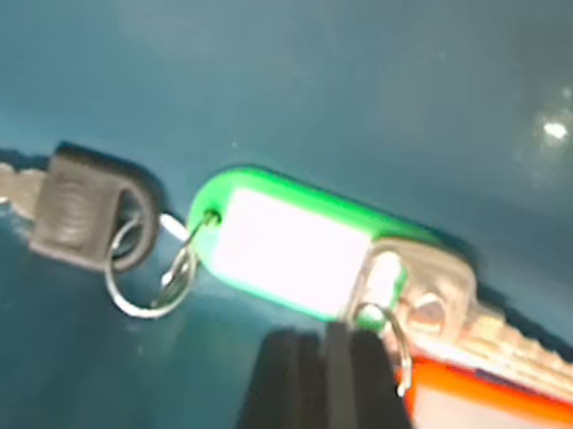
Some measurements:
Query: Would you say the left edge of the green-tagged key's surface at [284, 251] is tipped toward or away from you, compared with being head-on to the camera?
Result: Away.
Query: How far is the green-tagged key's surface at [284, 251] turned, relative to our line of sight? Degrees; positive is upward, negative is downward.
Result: -24
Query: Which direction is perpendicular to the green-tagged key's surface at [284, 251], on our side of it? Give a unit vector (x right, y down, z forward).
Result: [-0.17, 0.37, -0.91]
